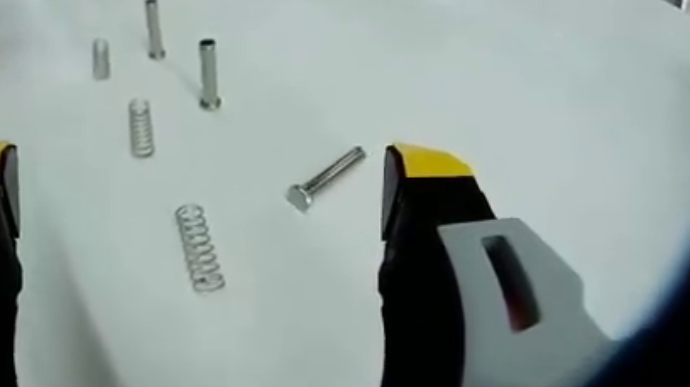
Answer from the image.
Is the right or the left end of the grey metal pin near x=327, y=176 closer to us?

The left end

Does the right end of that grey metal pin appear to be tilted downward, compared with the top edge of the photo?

No

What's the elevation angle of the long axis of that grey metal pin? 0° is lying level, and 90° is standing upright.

1 degree

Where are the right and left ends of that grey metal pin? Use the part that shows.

x=362, y=148 and x=290, y=203

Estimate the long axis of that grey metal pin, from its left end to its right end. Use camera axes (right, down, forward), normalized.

(0.62, -0.54, 0.58)

